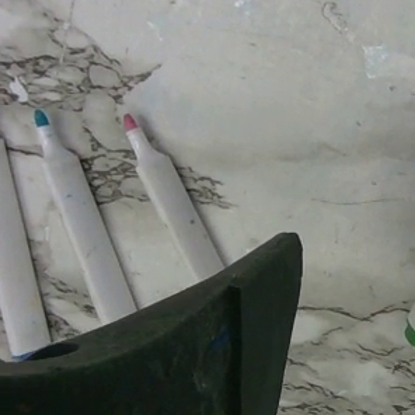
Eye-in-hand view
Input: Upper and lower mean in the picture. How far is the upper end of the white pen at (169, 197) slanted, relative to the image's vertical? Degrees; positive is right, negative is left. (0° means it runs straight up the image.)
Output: -27
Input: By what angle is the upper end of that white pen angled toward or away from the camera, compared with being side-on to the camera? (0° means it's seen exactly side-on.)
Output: 2 degrees away
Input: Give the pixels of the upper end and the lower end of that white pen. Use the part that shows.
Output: (126, 114) and (210, 276)
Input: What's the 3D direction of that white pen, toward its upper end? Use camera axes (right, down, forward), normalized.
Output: (-0.43, -0.90, 0.00)
